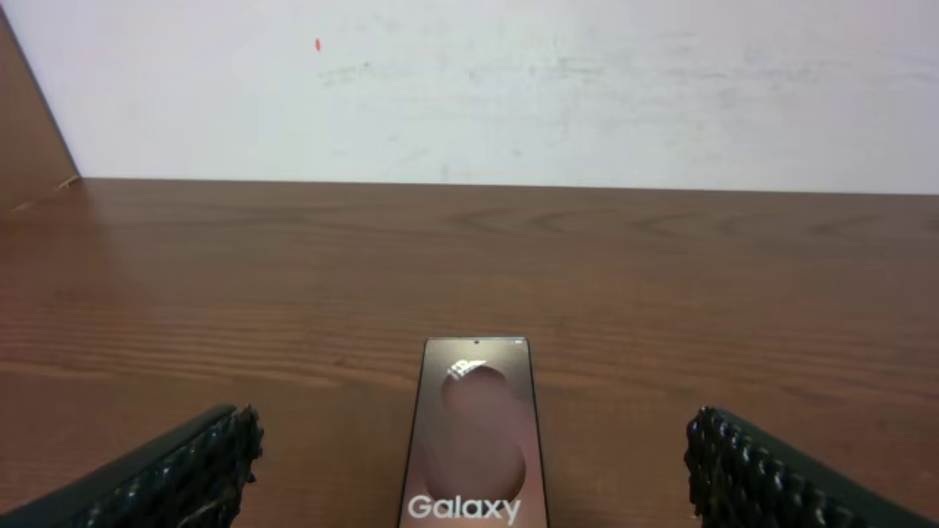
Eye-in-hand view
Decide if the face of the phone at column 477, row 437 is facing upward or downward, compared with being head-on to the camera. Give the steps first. Normal (right, down, forward): [-0.01, -0.84, -0.55]
Result: Upward
